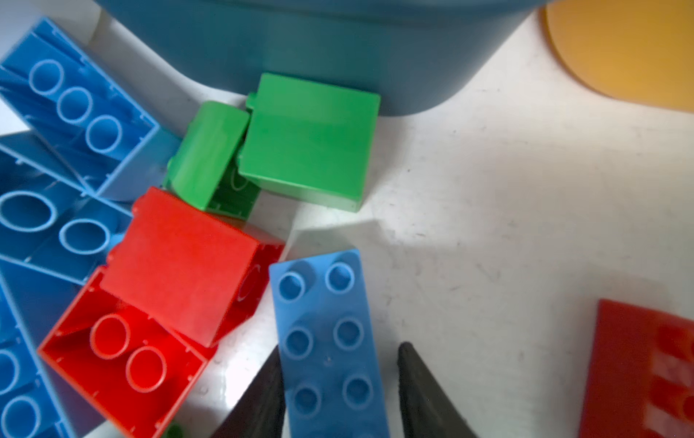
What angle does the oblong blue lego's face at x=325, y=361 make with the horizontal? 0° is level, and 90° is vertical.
1°
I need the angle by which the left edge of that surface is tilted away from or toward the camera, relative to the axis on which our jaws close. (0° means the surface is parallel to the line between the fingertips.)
away from the camera by 3°
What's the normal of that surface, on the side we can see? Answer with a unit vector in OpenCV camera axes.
[-0.03, -0.10, -0.99]
